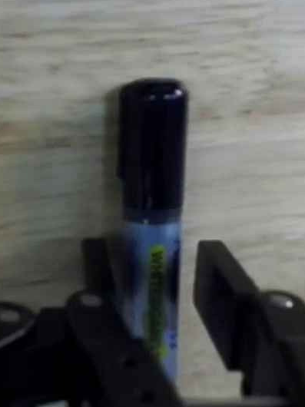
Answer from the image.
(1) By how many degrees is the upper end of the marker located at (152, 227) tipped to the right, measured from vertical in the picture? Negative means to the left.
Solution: 1
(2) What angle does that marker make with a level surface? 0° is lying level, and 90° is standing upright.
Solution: 5 degrees
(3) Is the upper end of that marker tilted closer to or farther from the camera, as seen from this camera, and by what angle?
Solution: 15 degrees closer
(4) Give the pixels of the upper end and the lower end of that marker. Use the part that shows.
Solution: (154, 78) and (151, 377)
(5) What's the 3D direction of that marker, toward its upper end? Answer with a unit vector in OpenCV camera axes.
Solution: (0.01, -0.98, -0.21)
